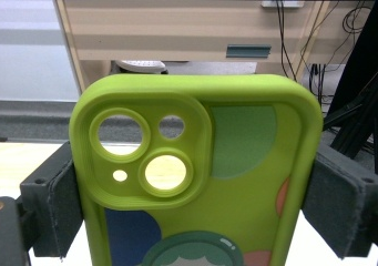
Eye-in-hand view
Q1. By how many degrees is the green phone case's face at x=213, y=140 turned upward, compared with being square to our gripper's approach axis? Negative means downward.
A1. -3

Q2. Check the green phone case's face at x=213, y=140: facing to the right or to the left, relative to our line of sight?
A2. right

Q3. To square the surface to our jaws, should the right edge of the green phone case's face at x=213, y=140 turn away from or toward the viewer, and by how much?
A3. turn it 3° toward the viewer

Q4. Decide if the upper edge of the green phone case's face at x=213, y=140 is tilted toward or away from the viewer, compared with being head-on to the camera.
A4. toward

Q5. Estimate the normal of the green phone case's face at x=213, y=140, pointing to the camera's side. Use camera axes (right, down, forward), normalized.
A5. x=0.13, y=0.36, z=-0.93

